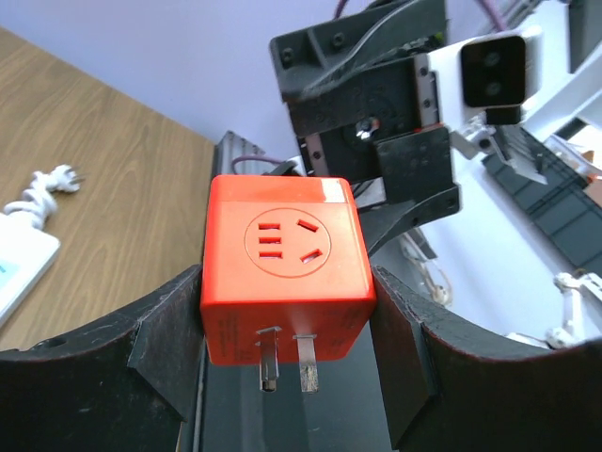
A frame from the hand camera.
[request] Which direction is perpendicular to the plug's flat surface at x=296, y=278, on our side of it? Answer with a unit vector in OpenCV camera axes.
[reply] x=0.15, y=-0.61, z=-0.78
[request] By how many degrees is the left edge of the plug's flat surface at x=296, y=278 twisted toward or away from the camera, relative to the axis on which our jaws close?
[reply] toward the camera by 9°
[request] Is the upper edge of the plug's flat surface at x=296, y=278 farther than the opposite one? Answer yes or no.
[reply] yes
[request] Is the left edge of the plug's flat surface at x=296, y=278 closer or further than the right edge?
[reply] closer
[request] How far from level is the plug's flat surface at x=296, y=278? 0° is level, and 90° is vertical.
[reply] 31°
